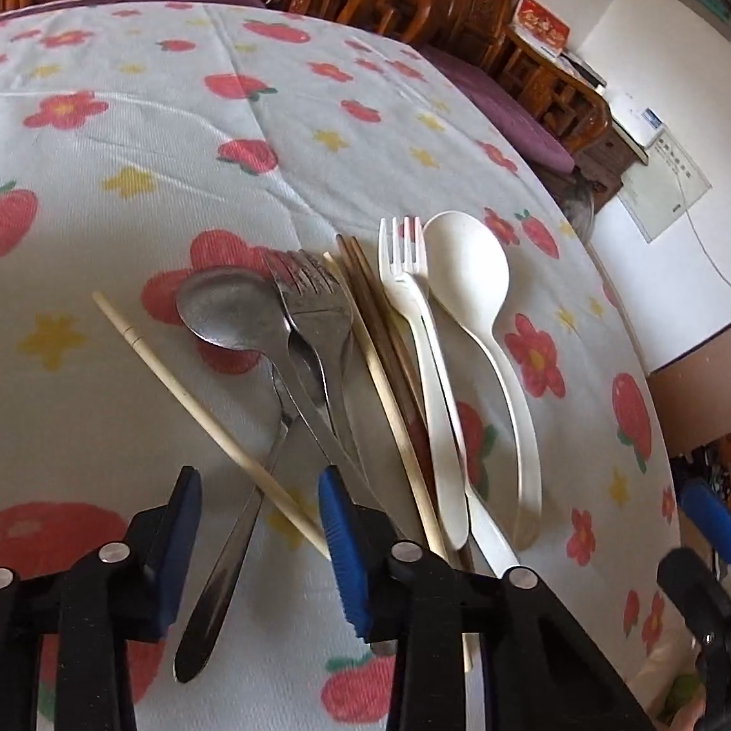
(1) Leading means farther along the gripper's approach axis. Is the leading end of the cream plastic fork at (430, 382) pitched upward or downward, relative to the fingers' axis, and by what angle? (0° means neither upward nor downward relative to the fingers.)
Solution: up by 53°
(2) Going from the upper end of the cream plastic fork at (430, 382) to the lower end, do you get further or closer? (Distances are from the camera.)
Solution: closer
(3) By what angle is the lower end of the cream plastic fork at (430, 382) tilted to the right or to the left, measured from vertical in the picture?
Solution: right by 14°
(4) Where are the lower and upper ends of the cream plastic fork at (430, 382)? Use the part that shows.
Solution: (460, 549) and (379, 219)
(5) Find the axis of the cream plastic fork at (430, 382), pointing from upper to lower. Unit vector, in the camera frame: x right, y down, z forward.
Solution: (0.19, 0.91, -0.36)
